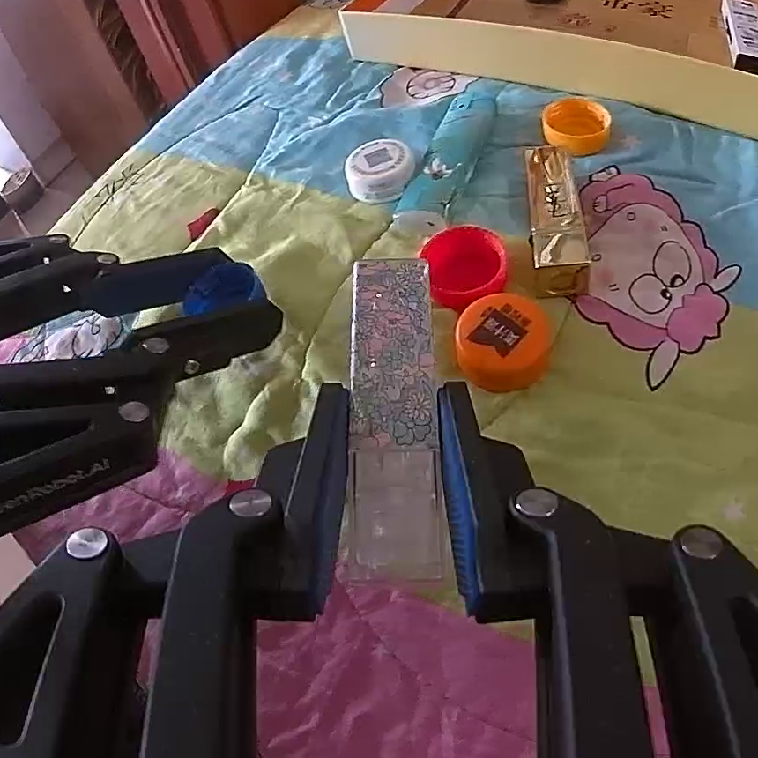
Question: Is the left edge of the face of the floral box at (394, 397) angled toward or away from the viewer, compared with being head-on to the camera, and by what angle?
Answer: 3° away from the viewer

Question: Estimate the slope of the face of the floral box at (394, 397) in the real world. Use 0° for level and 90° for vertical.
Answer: 11°

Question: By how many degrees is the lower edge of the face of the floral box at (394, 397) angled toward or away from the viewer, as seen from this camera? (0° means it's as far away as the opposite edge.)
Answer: 19° toward the viewer

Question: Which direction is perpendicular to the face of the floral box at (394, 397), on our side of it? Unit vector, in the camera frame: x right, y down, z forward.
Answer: (-0.07, -0.35, -0.93)

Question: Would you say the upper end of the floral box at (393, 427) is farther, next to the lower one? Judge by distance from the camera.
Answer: Yes

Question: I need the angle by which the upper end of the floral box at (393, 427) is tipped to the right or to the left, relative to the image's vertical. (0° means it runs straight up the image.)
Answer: 2° to the left

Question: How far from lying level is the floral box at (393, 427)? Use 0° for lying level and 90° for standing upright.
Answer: 6°

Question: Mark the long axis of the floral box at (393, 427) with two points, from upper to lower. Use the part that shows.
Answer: (388, 258) and (399, 596)

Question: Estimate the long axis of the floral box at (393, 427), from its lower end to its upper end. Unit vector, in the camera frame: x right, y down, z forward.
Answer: (-0.02, -0.93, 0.36)

